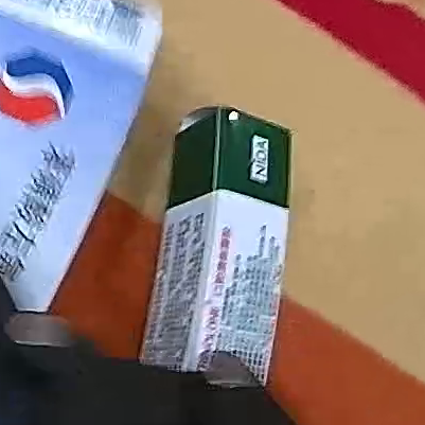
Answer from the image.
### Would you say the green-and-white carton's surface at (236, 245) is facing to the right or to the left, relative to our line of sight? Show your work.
Normal (right, down, forward): [0.51, -0.24, -0.82]
Result: to the right

